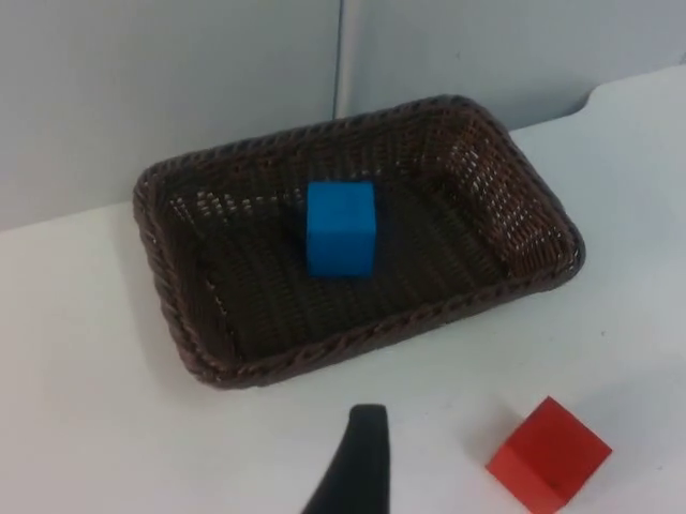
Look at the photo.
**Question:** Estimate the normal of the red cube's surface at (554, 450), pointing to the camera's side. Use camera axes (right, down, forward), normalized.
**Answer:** [0.05, -0.58, -0.82]

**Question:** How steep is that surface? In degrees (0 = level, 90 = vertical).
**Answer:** 1 degree

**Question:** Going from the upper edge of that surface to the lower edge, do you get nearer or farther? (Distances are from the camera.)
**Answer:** nearer

